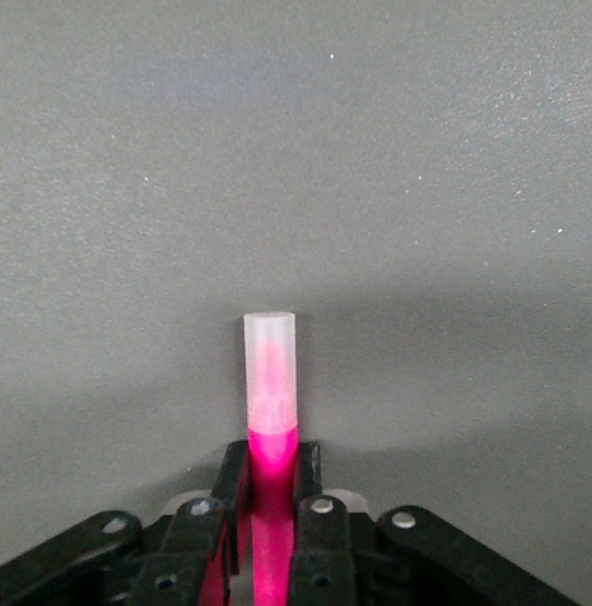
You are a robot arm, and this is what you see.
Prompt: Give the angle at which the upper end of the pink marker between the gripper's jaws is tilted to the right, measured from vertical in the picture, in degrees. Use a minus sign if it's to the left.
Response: 0

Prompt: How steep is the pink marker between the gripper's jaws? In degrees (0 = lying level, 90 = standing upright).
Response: 6°

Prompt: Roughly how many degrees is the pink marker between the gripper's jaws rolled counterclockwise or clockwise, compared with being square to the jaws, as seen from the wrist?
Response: 1° clockwise

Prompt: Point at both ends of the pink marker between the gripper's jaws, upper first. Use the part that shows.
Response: (271, 313) and (271, 605)

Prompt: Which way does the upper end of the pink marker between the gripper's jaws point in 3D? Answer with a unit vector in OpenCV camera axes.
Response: (0.00, -1.00, 0.01)

